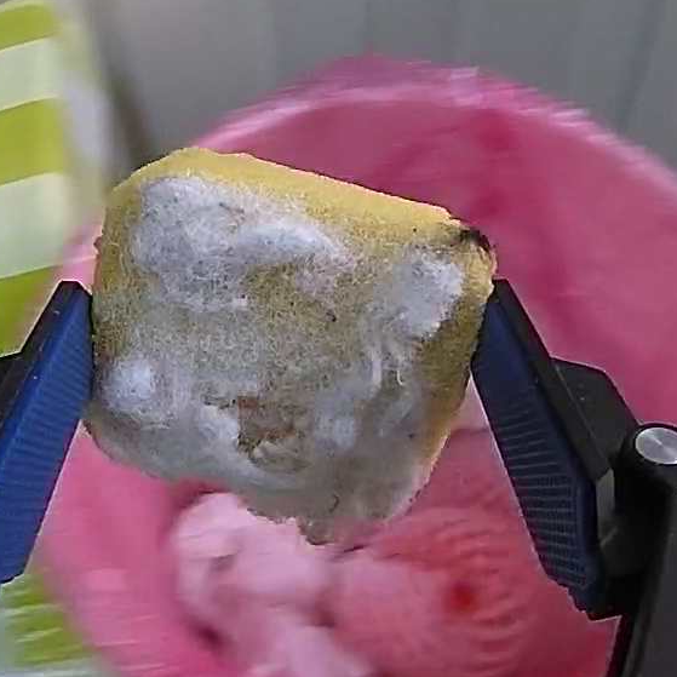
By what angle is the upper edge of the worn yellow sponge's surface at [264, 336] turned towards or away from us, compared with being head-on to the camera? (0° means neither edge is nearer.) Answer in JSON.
{"direction": "towards", "degrees": 7}
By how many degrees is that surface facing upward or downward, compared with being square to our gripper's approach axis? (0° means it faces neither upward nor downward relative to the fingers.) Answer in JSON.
{"direction": "up", "degrees": 25}
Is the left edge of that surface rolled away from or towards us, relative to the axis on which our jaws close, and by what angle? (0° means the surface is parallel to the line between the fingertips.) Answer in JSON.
{"direction": "away", "degrees": 1}
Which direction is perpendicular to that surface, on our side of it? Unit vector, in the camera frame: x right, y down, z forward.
x=0.07, y=0.12, z=-0.99
